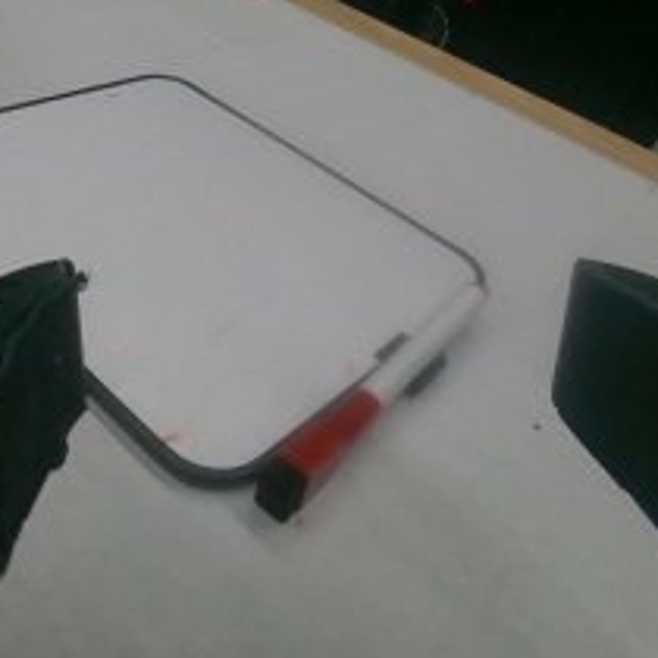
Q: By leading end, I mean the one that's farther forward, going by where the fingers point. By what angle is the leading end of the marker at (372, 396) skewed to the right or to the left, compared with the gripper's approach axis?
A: Right by 38°.
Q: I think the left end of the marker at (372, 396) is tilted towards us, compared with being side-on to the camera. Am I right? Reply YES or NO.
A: YES
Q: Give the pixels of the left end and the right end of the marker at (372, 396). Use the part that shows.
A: (260, 504) and (482, 288)
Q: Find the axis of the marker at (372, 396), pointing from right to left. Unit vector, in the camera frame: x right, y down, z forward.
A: [-0.54, 0.41, -0.73]
